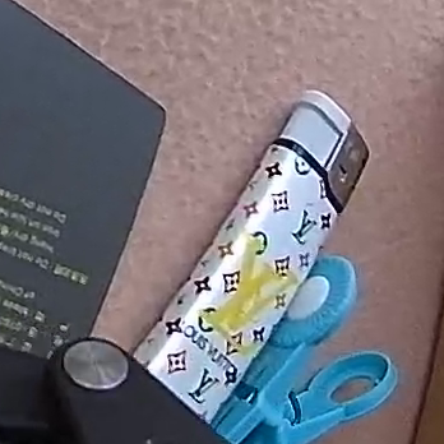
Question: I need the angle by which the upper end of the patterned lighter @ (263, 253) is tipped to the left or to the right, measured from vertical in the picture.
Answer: Right by 31 deg

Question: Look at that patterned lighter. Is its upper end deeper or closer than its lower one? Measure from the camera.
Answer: Deeper

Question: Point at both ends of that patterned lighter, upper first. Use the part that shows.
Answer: (342, 104) and (168, 393)

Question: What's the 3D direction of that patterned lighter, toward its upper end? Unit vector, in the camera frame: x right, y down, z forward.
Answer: (0.50, -0.79, 0.36)

